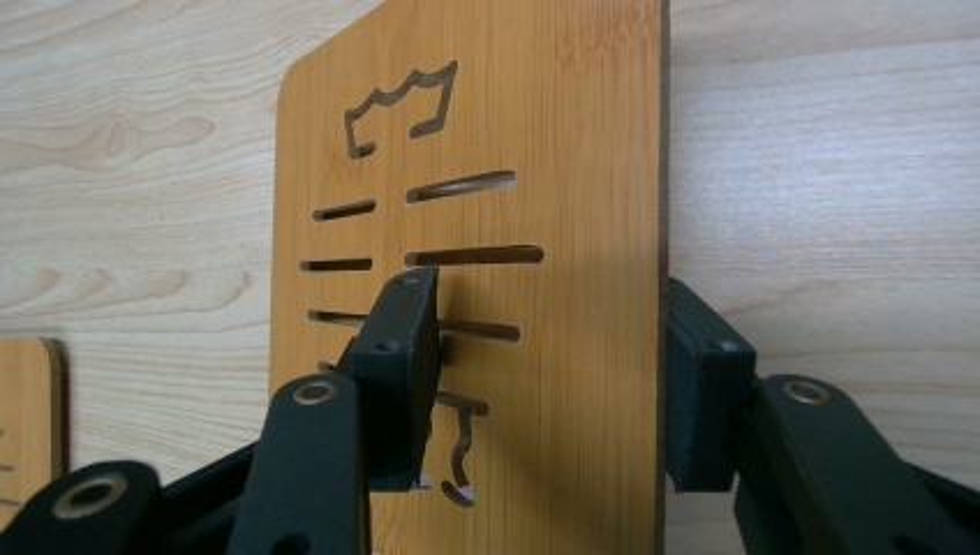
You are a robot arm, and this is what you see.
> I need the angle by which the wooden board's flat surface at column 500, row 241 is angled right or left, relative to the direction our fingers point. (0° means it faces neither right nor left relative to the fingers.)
41° left
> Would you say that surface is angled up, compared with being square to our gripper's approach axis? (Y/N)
Y
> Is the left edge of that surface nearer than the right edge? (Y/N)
N
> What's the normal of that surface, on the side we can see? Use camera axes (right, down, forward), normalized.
(-0.62, -0.05, -0.78)
